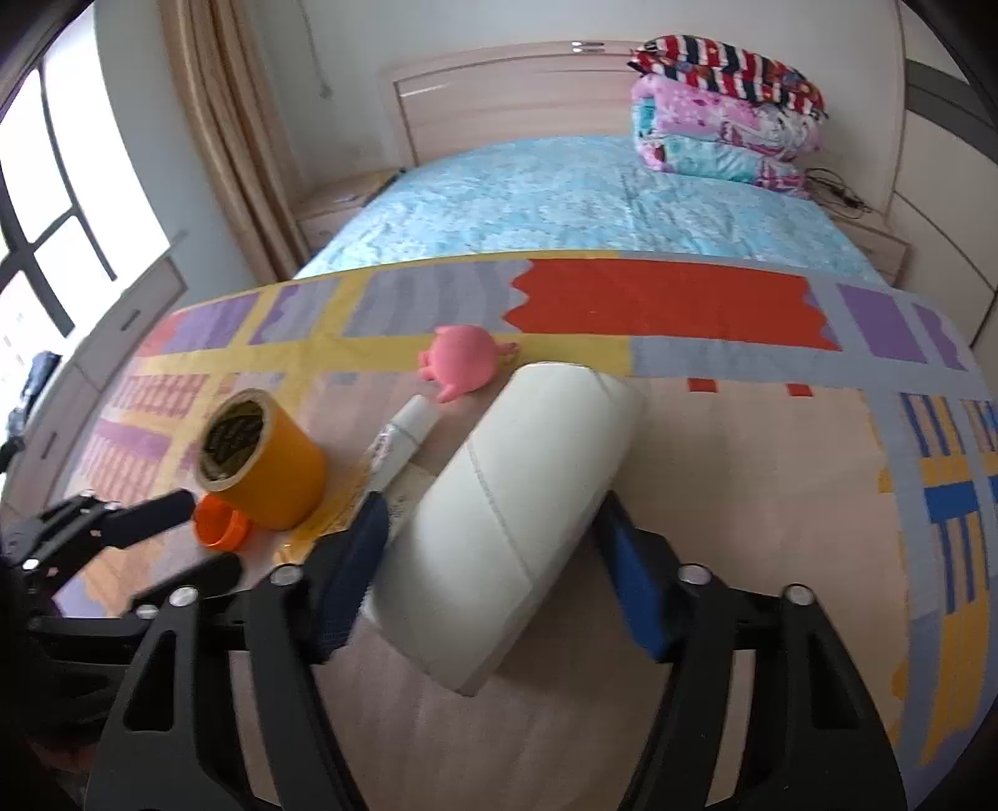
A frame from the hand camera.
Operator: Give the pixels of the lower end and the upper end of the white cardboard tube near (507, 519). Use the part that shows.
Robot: (412, 666) and (594, 365)
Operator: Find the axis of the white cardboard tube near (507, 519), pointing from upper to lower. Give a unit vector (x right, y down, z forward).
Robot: [-0.50, 0.73, -0.47]
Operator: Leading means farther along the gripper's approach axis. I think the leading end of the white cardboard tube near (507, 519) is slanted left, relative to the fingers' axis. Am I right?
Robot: No
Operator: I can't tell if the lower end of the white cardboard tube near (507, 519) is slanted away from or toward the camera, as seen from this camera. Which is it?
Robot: Toward the camera
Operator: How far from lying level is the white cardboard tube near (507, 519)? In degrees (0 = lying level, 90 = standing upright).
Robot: 2 degrees
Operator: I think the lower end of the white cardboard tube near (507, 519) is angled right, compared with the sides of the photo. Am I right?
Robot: No
